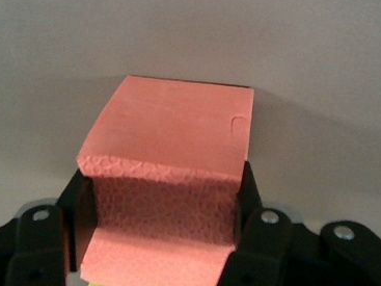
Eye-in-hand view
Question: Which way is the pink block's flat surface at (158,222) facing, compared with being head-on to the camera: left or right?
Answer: left

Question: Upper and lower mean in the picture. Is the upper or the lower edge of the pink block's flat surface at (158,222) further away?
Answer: lower

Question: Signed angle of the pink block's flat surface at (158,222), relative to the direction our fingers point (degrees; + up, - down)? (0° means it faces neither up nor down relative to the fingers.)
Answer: -14

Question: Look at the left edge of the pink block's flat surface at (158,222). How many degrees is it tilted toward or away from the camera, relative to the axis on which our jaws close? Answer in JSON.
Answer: {"direction": "away", "degrees": 9}

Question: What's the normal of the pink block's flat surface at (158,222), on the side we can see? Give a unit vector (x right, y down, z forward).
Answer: x=-0.16, y=0.54, z=-0.82

